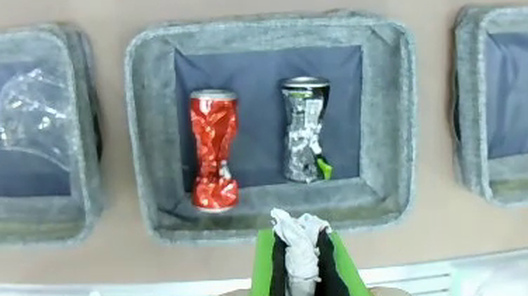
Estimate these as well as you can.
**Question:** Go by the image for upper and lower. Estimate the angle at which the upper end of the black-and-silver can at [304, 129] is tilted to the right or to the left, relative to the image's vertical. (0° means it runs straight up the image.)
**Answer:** To the right by 2 degrees.

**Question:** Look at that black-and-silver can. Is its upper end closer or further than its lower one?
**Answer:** Closer.

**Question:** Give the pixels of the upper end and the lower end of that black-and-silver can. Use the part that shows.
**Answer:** [306, 76] and [302, 183]

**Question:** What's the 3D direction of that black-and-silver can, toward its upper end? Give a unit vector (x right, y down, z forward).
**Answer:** (0.01, -0.93, -0.36)

